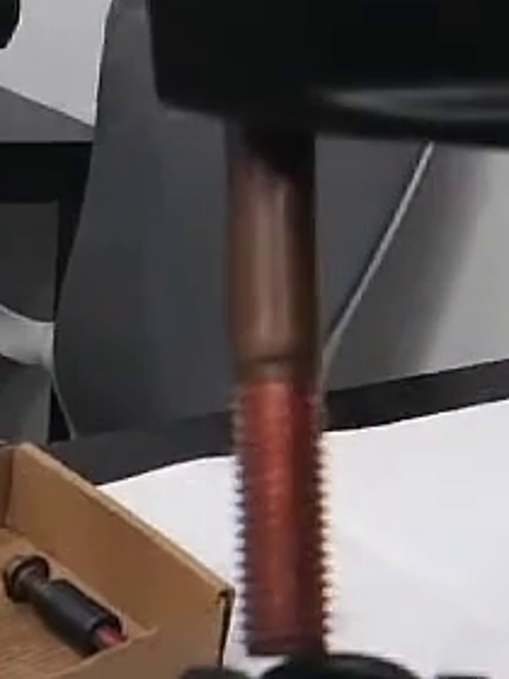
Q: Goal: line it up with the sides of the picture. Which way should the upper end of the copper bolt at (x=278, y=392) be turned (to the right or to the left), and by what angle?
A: Turn it right by 1°
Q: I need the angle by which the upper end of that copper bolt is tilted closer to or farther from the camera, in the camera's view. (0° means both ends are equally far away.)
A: Closer by 4°
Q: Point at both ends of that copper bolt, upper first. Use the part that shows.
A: (x=271, y=126) and (x=284, y=653)
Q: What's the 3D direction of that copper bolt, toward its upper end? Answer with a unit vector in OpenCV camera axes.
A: (-0.02, -1.00, -0.02)
